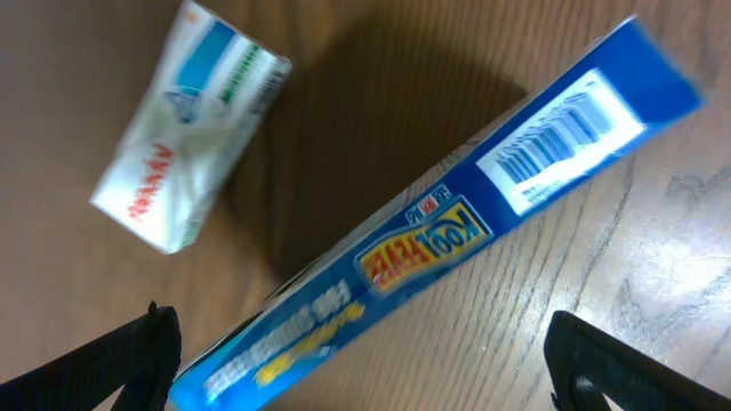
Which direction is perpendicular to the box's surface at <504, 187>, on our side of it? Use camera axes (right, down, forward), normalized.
x=-0.19, y=0.12, z=-0.97
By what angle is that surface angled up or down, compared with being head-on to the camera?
Down by 4 degrees.
